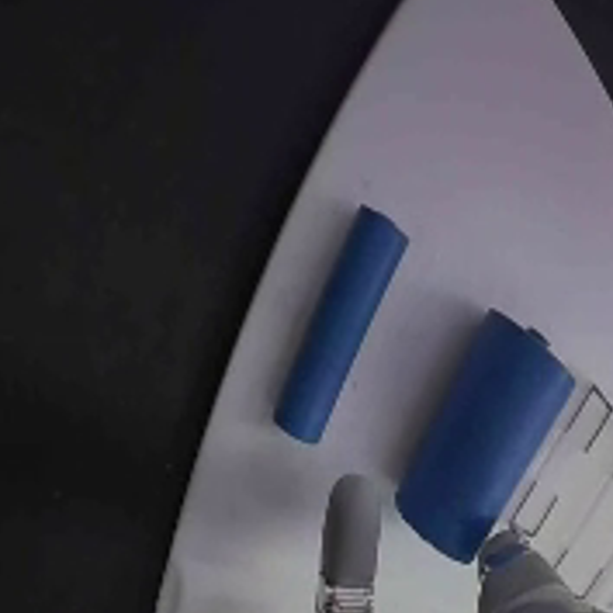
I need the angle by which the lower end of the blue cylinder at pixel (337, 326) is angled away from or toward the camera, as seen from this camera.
Away by 5°.

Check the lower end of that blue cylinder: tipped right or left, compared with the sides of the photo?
Left.

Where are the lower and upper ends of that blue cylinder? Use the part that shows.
(294, 436) and (385, 217)

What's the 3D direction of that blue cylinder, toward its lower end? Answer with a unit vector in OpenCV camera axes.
x=-0.43, y=0.90, z=0.09

